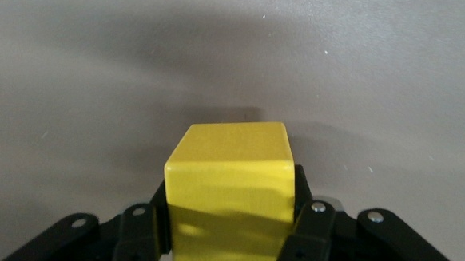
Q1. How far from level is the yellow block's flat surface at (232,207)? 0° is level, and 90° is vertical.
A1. 3 degrees

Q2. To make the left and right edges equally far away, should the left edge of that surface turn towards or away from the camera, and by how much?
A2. Turn it towards the camera by 8 degrees

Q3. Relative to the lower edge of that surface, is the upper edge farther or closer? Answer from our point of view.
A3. Closer

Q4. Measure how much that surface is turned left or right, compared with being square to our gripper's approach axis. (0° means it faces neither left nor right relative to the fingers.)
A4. Left by 3 degrees

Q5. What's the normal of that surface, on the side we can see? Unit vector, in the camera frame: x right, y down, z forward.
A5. (-0.13, 0.30, -0.95)

